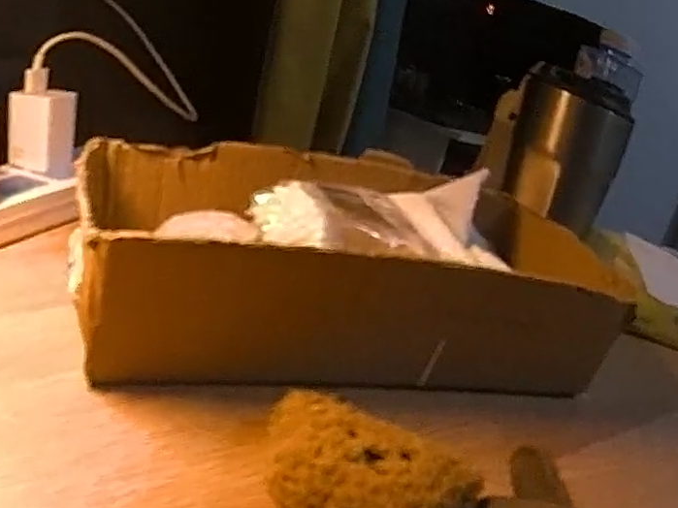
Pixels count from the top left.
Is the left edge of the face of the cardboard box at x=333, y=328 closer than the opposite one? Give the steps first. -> Normal (right, down, forward): x=0.27, y=0.57, z=-0.77
Result: Yes
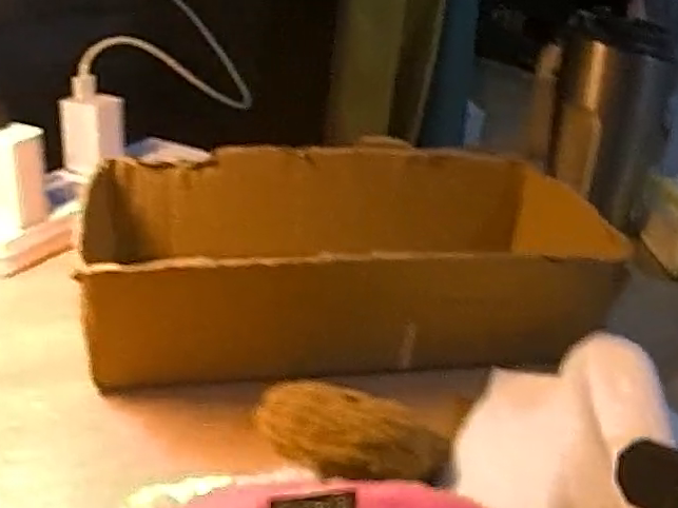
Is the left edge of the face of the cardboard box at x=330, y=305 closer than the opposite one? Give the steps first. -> Normal (right, down, forward): x=0.17, y=0.61, z=-0.77
Result: Yes
